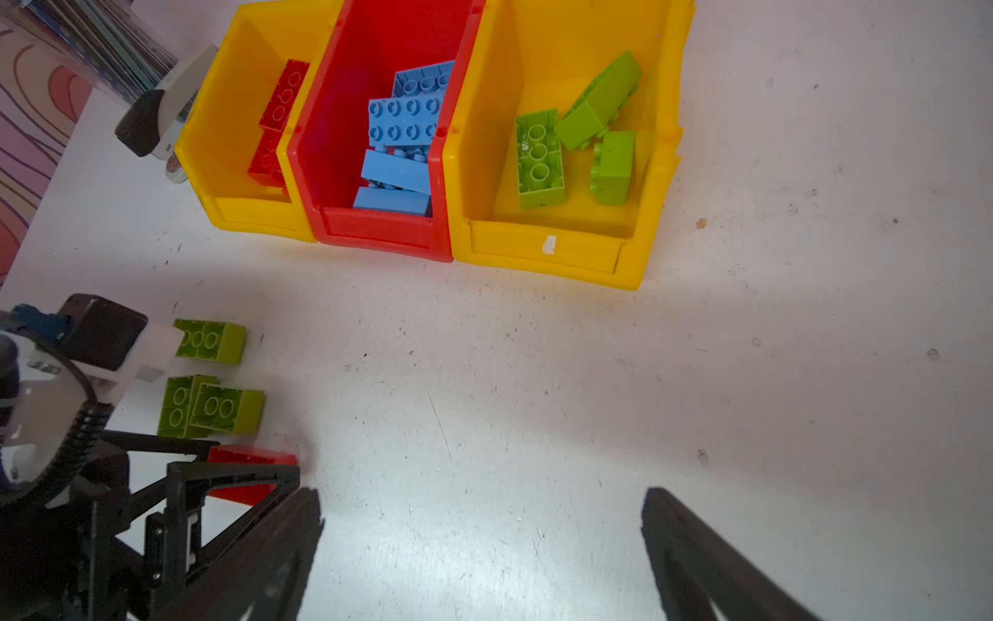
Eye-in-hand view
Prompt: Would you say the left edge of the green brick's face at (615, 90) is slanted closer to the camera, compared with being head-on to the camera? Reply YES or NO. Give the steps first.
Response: Normal (right, down, forward): [0.47, -0.10, -0.88]
Result: YES

